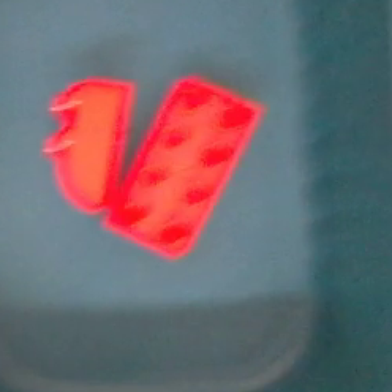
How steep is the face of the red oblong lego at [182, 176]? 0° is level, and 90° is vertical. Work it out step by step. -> Normal (right, down, forward): x=0.18, y=-0.04, z=-0.98
Up: x=0.15, y=-0.04, z=-0.99
Result: 2°
